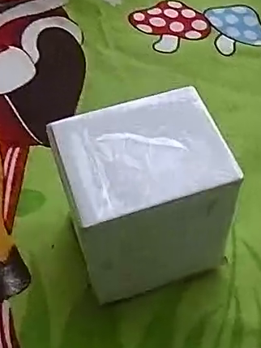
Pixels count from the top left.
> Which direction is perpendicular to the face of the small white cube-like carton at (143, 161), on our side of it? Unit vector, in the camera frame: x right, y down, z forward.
(-0.02, -0.59, -0.81)
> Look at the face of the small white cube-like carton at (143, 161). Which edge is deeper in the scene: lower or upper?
Upper
